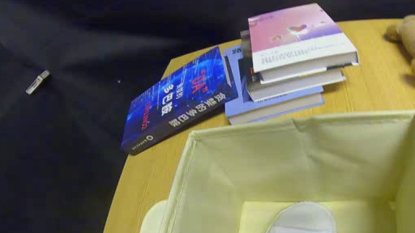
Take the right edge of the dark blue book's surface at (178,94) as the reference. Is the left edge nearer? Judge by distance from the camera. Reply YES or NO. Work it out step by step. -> Normal (right, down, forward): (-0.56, -0.56, -0.61)
Result: NO
